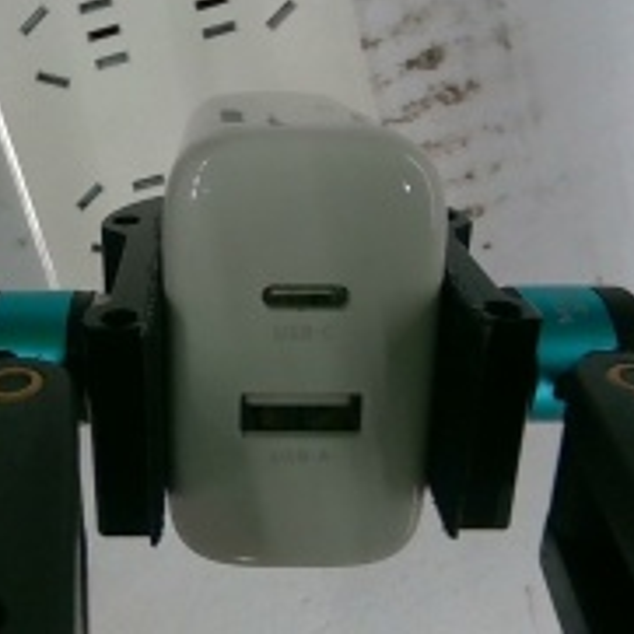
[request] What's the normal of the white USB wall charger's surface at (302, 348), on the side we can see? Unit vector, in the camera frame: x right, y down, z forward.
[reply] [0.13, 0.36, -0.92]
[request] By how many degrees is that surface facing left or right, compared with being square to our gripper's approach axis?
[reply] 1° left.
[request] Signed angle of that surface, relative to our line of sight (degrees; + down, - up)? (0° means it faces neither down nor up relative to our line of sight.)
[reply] 23
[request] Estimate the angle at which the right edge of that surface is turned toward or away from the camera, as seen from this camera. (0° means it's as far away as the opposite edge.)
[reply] 7° away from the camera.
